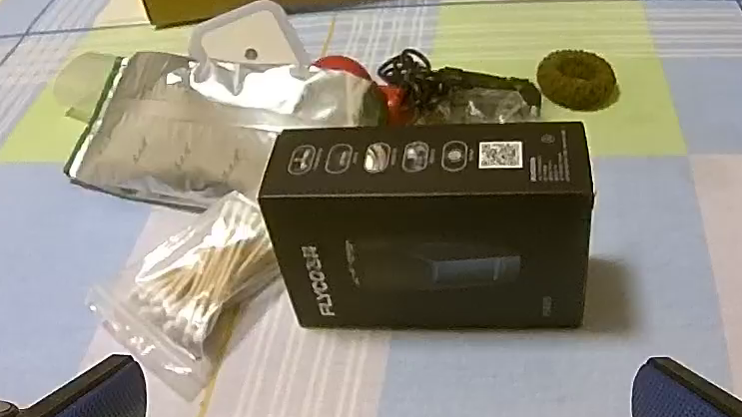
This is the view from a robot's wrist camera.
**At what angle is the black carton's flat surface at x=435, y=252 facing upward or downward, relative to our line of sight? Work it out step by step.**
Normal (right, down, forward): x=-0.14, y=0.65, z=-0.74
Result: Down by 44°

